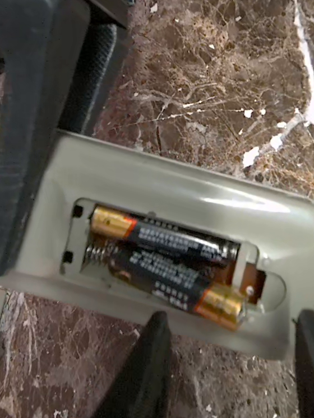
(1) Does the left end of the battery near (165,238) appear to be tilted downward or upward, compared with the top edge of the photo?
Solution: upward
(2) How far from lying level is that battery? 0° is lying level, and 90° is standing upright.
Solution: 17 degrees
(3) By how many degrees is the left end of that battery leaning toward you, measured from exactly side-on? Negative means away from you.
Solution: -8
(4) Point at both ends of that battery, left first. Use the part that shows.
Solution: (91,216) and (237,259)
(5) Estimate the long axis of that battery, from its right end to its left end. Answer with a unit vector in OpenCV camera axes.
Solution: (-0.95, -0.27, 0.18)
